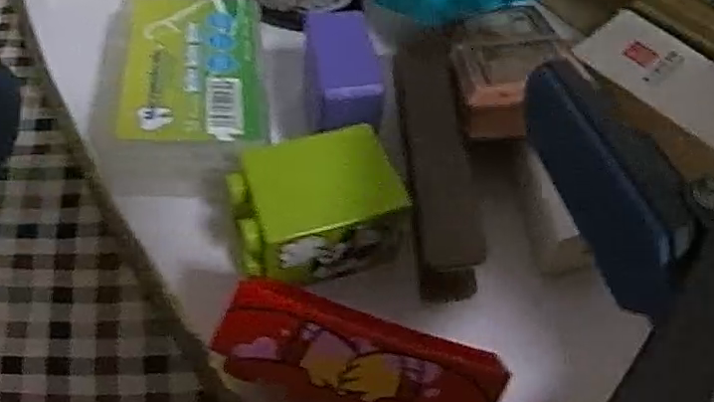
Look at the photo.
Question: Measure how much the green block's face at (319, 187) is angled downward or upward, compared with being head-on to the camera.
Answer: 35° upward

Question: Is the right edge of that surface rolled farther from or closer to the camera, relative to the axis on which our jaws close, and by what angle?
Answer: 1° closer to the camera

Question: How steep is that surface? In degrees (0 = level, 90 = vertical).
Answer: 1°

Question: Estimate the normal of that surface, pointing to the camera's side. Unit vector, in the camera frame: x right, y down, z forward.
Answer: (0.08, -0.55, -0.83)

